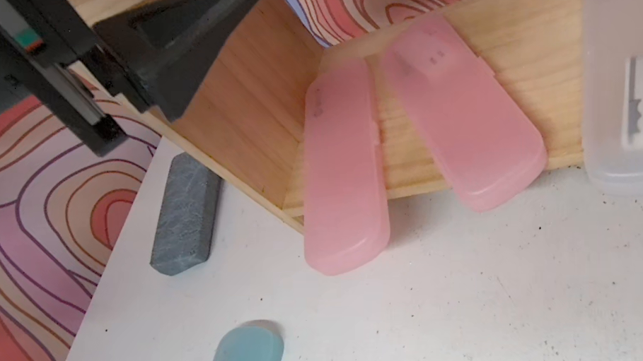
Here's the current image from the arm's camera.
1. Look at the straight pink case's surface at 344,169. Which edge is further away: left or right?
The left edge
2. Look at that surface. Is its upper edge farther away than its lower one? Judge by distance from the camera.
Yes
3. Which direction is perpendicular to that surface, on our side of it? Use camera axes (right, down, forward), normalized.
[-0.59, -0.52, -0.62]
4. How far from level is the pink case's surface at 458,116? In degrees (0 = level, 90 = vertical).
2 deg
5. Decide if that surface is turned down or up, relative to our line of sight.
Up
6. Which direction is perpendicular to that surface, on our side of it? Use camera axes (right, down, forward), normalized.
[-0.63, -0.49, -0.60]
